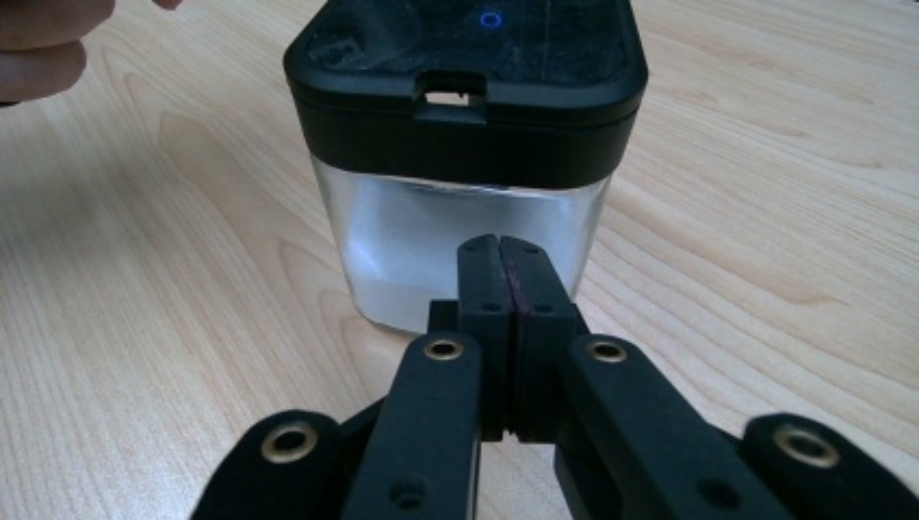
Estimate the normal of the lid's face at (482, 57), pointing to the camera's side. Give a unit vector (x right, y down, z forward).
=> x=0.00, y=-0.65, z=-0.76
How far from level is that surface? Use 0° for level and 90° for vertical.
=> 2°
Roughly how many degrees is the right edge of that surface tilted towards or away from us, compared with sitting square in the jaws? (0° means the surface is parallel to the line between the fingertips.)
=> 1° towards
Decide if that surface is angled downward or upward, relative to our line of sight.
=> up
